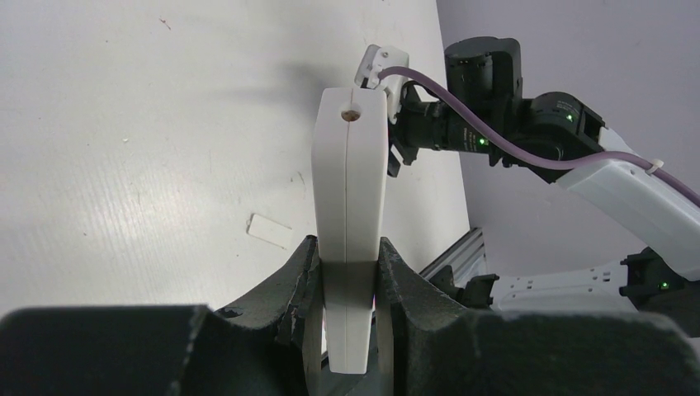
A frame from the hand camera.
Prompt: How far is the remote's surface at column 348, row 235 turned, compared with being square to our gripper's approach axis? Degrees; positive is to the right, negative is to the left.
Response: -3

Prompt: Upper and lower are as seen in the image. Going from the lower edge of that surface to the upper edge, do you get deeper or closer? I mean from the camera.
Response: Closer

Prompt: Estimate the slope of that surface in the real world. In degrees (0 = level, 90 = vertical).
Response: 64 degrees

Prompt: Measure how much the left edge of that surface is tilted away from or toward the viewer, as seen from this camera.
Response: 5 degrees away from the viewer

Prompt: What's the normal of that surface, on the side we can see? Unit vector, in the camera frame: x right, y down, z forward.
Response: x=-0.06, y=0.63, z=-0.77

